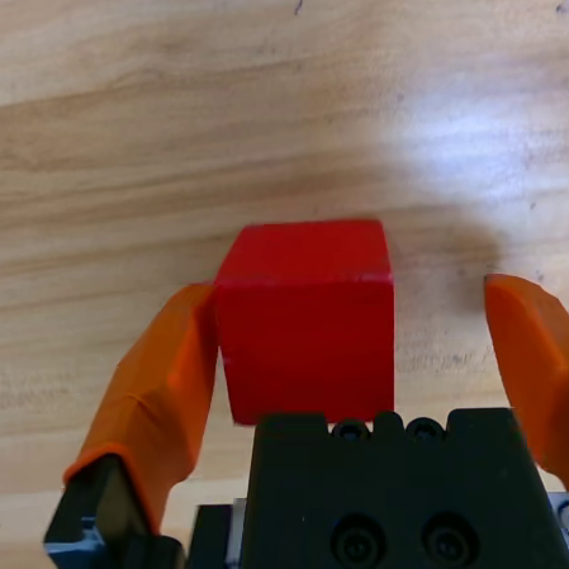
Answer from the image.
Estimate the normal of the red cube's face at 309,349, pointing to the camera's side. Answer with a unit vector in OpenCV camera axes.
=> x=-0.15, y=0.36, z=-0.92
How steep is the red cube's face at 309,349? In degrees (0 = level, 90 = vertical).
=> 4°
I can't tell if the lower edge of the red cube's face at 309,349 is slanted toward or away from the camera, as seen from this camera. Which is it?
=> away
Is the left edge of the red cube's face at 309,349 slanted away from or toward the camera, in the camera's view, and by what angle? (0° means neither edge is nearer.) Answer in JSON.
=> {"direction": "away", "degrees": 7}
